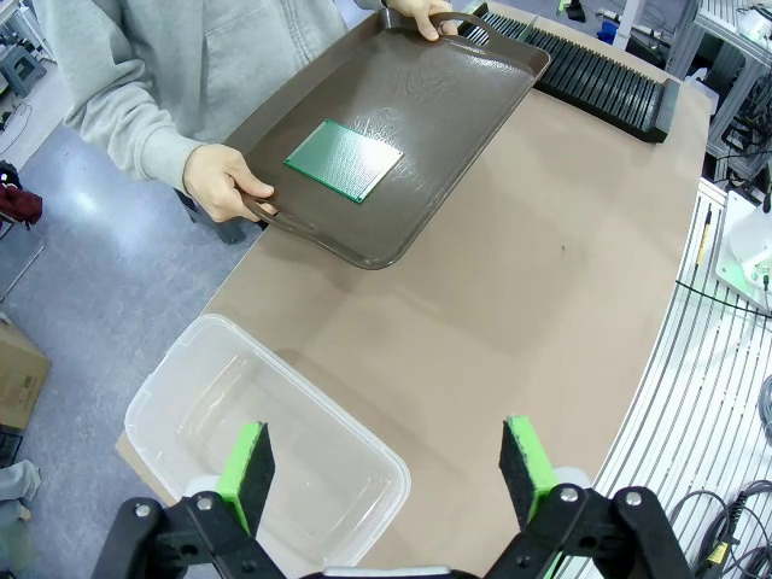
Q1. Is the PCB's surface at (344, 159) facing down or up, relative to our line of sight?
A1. Up

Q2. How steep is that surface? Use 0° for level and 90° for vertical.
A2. 5 degrees

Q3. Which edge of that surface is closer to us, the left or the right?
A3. Right

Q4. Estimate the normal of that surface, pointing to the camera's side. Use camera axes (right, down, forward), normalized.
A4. x=-0.16, y=-0.40, z=-0.90

